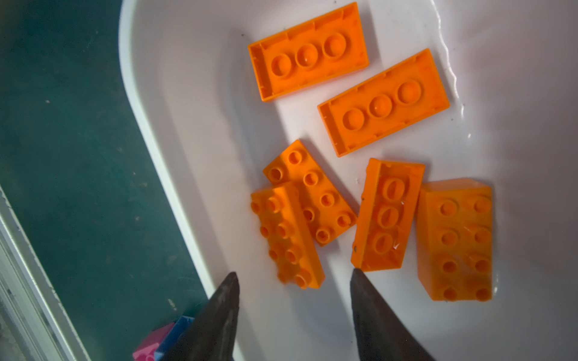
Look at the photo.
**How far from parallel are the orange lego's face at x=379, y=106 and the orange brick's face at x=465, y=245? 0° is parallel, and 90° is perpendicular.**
2°

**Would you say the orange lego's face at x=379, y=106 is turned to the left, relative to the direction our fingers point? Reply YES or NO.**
YES

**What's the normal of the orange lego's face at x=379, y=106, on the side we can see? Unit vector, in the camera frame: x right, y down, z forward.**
[-0.16, 0.22, -0.96]

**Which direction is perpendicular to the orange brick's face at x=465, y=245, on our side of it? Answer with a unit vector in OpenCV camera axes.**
[-0.16, 0.17, -0.97]

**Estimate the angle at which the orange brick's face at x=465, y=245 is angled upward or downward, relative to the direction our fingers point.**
Up by 20°

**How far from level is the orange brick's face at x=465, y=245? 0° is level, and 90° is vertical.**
4°

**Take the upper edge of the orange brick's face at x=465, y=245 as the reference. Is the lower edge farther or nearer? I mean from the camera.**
Farther

